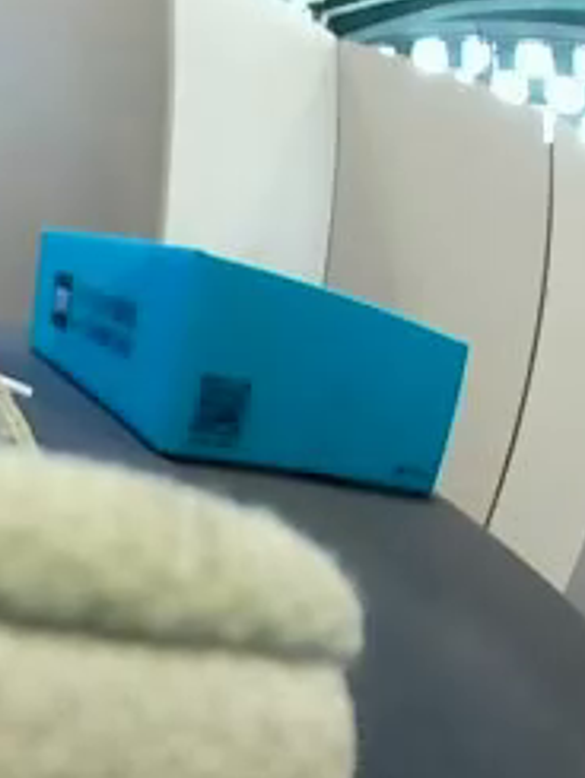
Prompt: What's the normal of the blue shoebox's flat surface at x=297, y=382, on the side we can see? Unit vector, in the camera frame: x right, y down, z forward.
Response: (0.57, 0.28, -0.77)

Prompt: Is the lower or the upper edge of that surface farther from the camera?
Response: The lower edge.

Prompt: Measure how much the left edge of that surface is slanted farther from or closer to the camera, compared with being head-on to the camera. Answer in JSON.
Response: {"direction": "closer", "degrees": 37}

